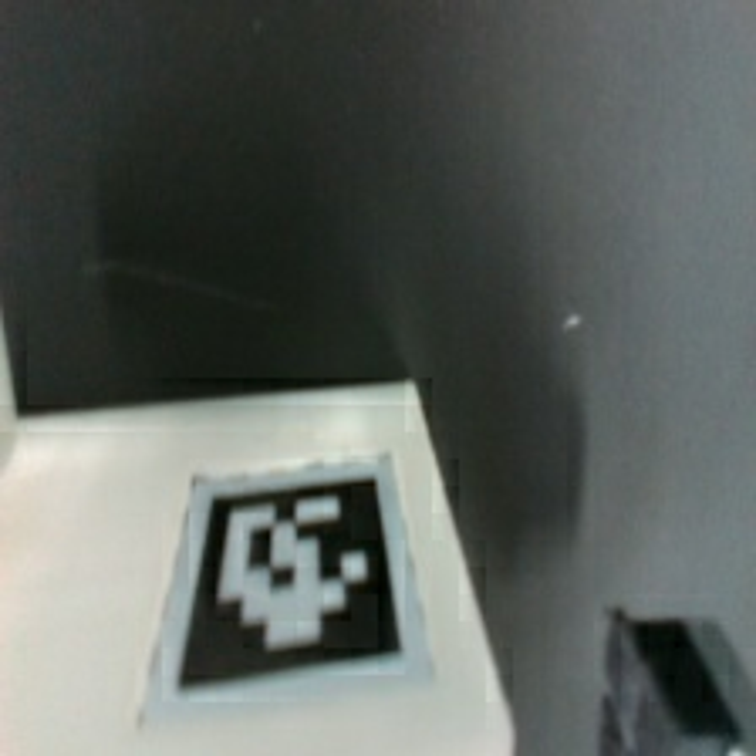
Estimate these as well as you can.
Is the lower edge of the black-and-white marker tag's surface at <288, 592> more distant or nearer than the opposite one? nearer
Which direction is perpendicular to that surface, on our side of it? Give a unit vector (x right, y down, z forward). [-0.01, -0.92, -0.40]
